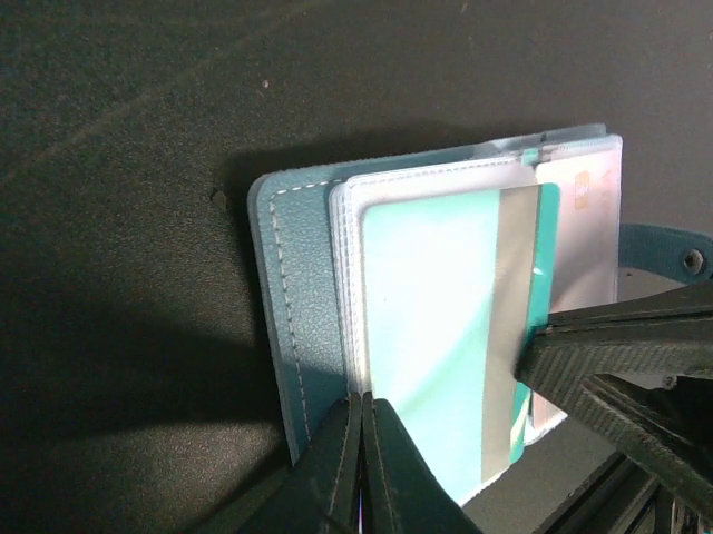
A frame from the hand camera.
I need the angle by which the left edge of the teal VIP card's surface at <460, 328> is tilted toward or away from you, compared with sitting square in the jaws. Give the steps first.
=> Normal (right, down, forward): x=0.49, y=0.21, z=-0.85
Line between the fingertips: x=1.00, y=0.00, z=-0.02
Result: toward me by 30 degrees
